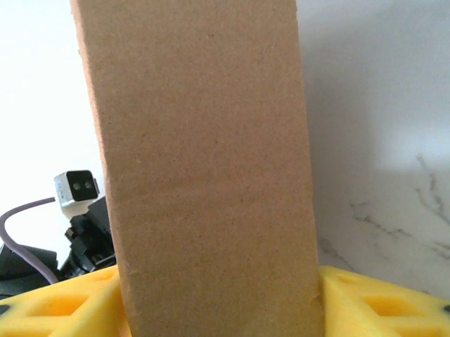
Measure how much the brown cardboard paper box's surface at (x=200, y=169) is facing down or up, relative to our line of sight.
down by 3 degrees

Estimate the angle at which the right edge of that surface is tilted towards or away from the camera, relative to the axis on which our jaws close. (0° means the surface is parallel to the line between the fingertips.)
away by 14 degrees

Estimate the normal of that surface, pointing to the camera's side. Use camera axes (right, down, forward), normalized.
x=0.22, y=0.06, z=-0.97

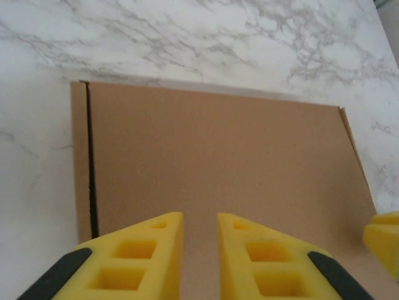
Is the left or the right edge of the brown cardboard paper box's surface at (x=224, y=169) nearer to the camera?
left

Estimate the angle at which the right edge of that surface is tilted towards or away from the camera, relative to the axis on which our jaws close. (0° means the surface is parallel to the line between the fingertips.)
away by 25 degrees

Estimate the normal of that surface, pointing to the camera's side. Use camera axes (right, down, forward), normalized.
x=0.42, y=-0.28, z=-0.87

